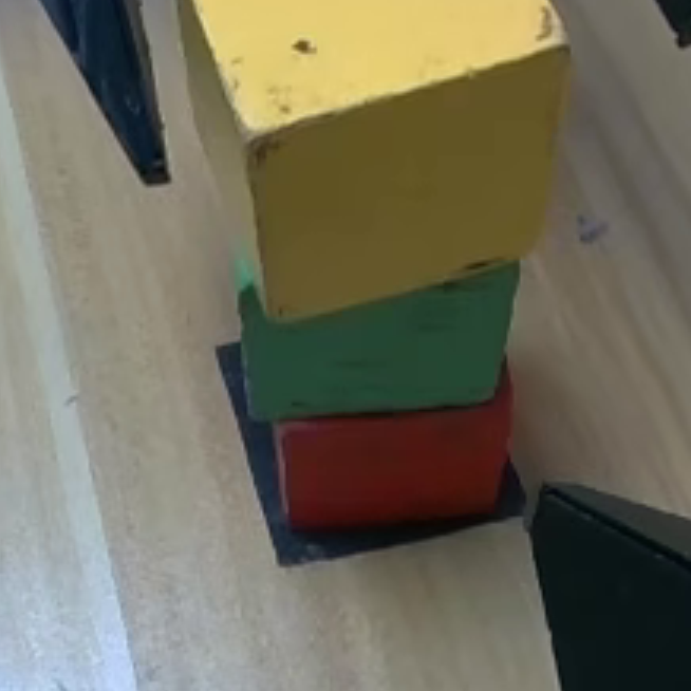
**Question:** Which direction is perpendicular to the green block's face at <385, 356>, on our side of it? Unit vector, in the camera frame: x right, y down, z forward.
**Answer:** (0.10, 0.80, -0.59)

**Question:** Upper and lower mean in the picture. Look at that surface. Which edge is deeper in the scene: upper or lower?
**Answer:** Lower

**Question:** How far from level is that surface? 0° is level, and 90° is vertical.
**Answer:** 89 degrees

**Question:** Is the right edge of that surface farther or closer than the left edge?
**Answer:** Farther

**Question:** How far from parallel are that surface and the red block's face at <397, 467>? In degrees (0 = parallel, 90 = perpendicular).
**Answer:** 2 degrees

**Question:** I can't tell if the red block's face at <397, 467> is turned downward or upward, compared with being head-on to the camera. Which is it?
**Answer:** Down

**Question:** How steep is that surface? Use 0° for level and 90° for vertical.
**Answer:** 88 degrees

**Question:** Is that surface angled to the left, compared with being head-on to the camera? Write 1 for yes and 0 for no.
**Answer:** 0

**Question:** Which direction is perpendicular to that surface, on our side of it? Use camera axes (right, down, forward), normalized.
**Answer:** (0.13, 0.79, -0.60)

